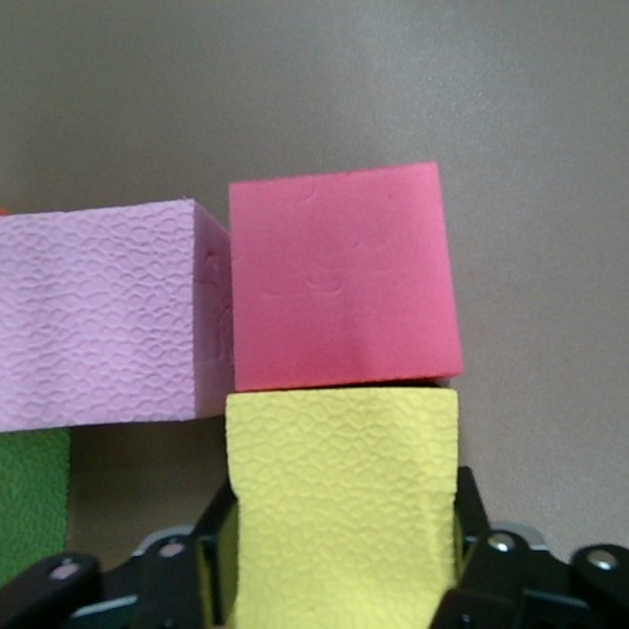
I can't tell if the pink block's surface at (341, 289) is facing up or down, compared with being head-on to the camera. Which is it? Up.
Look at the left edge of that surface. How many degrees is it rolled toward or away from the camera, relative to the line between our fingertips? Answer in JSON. {"direction": "away", "degrees": 3}
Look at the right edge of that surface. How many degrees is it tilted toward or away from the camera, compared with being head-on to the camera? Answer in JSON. {"direction": "toward", "degrees": 7}
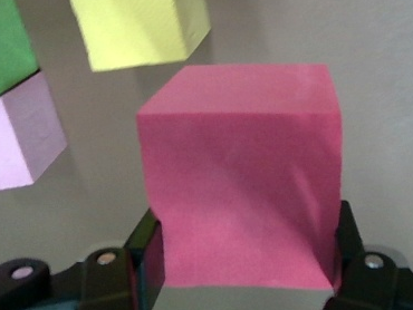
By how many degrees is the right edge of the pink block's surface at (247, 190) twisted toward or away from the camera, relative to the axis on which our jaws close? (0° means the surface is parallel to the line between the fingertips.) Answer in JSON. {"direction": "toward", "degrees": 3}
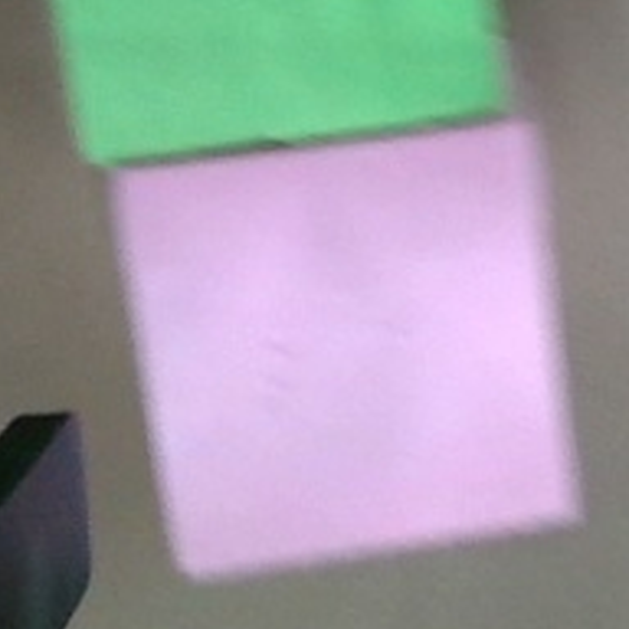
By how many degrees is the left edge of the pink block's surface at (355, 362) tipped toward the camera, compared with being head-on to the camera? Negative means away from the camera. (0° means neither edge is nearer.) -6
